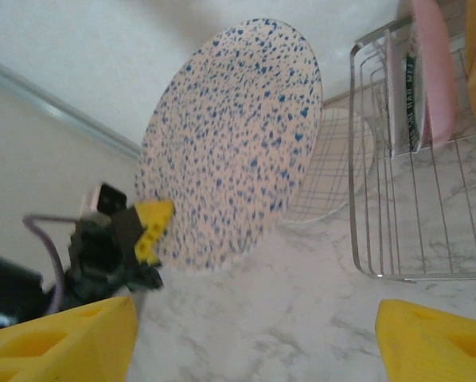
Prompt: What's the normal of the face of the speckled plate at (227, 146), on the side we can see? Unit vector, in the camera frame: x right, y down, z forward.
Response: [-0.69, -0.23, -0.68]

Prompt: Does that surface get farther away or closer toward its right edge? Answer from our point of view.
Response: closer

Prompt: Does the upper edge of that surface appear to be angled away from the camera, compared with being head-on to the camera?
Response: yes

